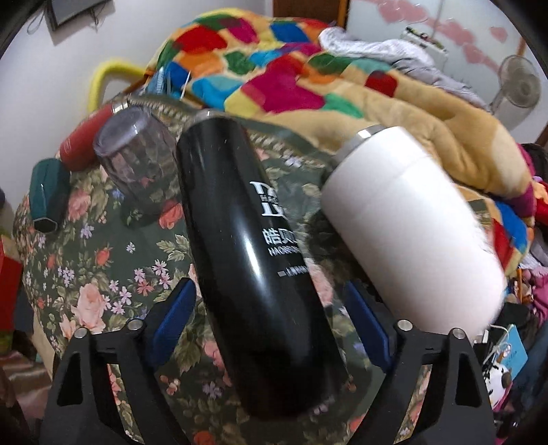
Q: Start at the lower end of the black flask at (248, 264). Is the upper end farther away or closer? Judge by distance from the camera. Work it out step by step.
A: Ends: upper (206, 109); lower (301, 414)
Axis, lower to upper (right, down, forward): (-0.32, -0.88, 0.36)
Result: Farther away.
